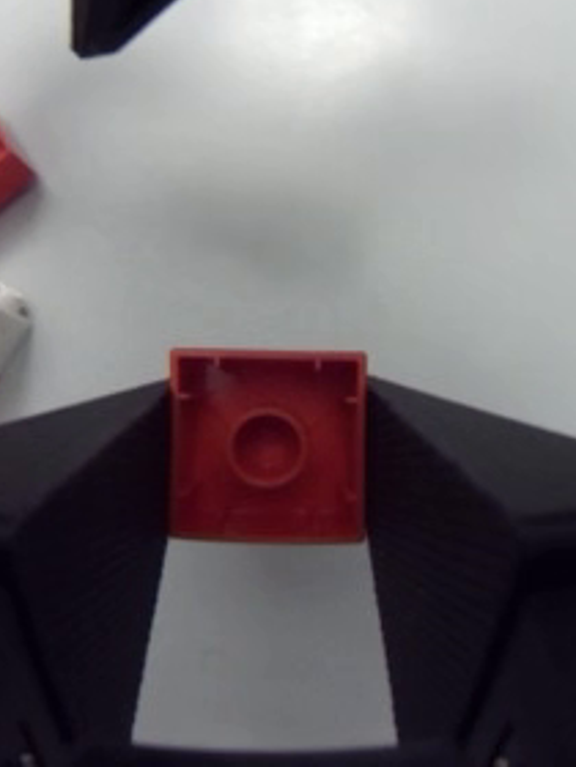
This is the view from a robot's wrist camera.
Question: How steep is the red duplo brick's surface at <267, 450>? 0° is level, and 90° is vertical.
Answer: 4°

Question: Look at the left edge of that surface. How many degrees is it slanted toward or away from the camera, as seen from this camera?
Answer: away by 5°

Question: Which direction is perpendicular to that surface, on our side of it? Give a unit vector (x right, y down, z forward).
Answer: [-0.05, 0.01, -1.00]

